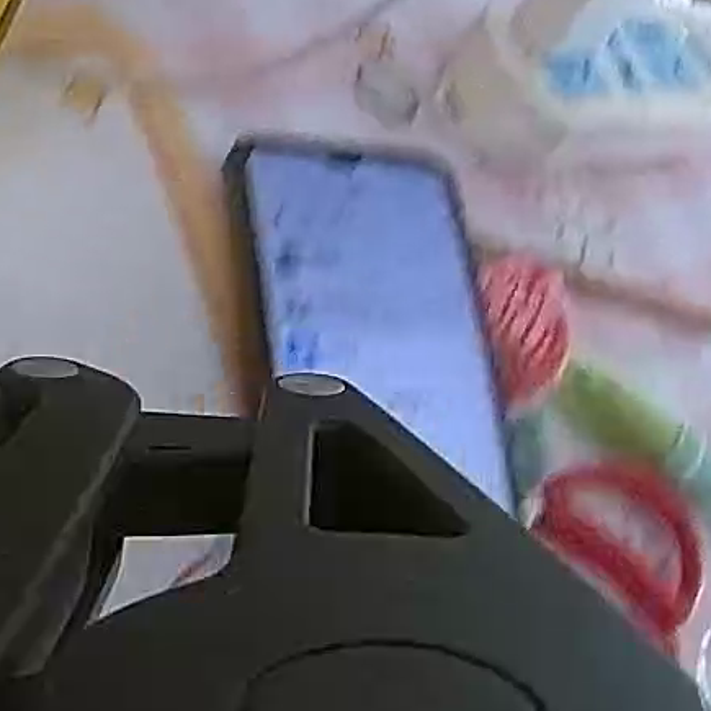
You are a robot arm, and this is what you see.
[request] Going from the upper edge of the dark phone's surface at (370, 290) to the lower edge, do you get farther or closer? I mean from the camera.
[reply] Closer
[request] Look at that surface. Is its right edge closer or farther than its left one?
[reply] Farther
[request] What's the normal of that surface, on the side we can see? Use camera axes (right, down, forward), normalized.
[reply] x=0.49, y=-0.46, z=-0.74
